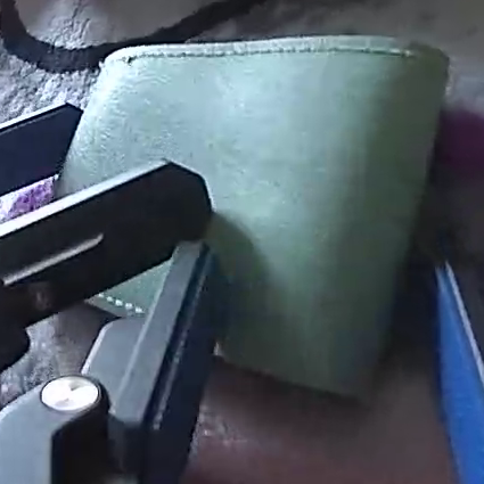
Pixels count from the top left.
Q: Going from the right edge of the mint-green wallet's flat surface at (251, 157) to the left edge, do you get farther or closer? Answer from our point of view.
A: farther
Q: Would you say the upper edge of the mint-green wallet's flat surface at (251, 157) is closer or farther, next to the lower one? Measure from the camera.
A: farther
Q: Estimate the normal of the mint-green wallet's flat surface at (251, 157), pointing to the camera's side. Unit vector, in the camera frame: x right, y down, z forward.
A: (-0.61, -0.27, -0.75)
